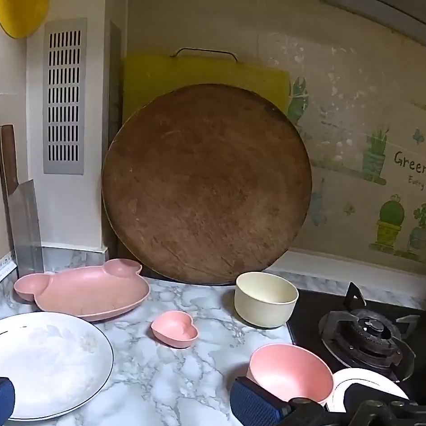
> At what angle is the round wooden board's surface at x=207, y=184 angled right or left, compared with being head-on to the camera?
right by 7°
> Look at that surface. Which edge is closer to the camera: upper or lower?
the upper edge
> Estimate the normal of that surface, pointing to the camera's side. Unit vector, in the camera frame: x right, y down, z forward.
x=0.13, y=0.32, z=-0.94
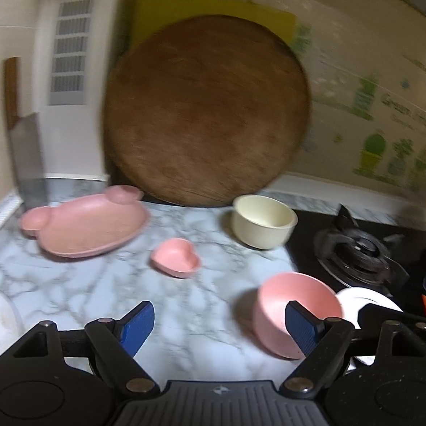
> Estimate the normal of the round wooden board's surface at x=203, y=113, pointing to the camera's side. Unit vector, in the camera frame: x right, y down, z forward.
x=0.16, y=0.57, z=-0.81
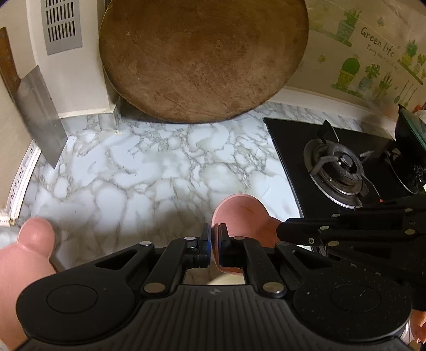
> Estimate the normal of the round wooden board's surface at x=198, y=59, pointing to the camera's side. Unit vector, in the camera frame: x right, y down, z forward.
x=0.23, y=0.83, z=-0.51
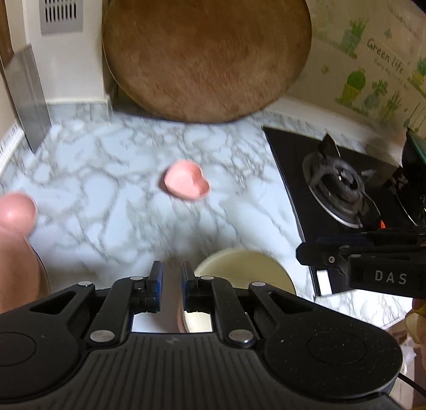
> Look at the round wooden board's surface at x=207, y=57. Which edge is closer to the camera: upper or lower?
the upper edge
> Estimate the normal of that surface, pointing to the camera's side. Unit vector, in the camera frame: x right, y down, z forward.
x=0.20, y=0.85, z=-0.49
